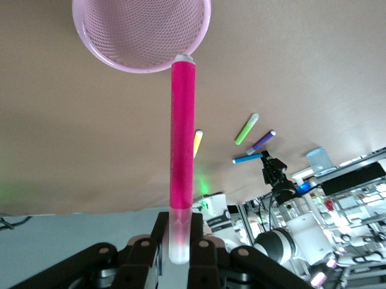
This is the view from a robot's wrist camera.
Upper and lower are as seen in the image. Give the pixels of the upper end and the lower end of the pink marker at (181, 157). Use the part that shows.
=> (184, 55) and (178, 263)
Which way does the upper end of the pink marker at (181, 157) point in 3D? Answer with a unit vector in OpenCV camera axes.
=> [0.04, -0.98, -0.17]
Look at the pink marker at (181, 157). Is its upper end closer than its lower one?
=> Yep
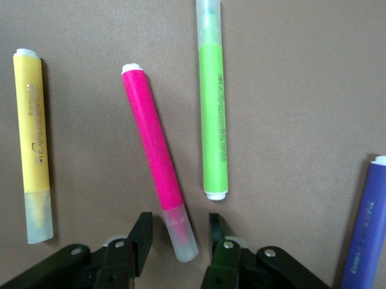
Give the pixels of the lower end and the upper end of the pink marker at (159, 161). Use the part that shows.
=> (188, 261) and (131, 63)
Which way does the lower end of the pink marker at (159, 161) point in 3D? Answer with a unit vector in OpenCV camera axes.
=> [0.27, 0.96, 0.04]
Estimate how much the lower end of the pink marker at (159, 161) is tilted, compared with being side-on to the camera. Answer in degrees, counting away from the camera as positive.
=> 5
